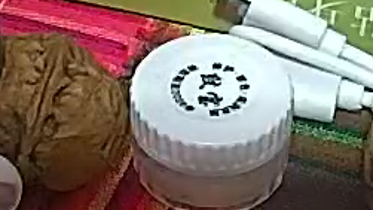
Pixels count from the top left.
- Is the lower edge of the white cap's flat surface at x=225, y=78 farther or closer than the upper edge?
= Closer.
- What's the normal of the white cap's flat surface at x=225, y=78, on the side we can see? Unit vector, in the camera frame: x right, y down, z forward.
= x=-0.01, y=-0.69, z=-0.73
